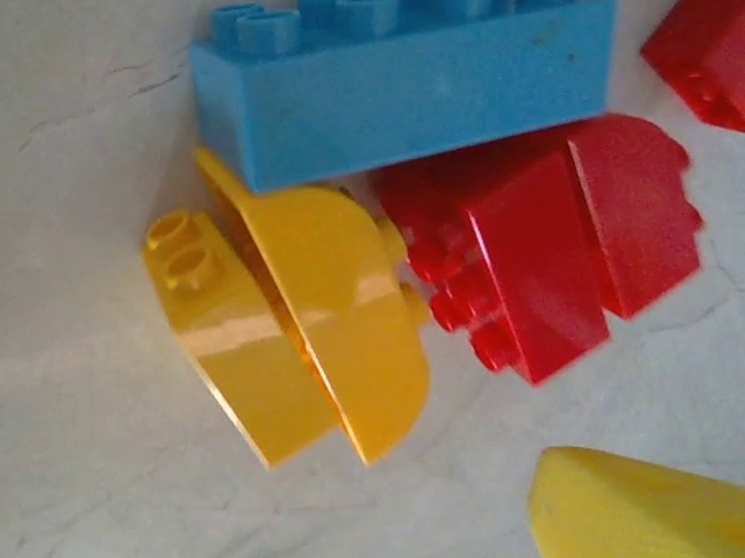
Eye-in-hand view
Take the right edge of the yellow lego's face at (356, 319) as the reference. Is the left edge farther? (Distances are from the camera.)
No.
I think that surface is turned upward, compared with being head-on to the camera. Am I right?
No.
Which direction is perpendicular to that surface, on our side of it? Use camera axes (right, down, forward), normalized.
[0.45, 0.43, -0.78]
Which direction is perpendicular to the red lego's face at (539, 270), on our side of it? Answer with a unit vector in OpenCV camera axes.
[0.46, 0.43, -0.78]
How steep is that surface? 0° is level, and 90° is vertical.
1 degree.
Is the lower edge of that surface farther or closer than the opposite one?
Farther.
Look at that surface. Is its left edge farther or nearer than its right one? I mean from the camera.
Nearer.
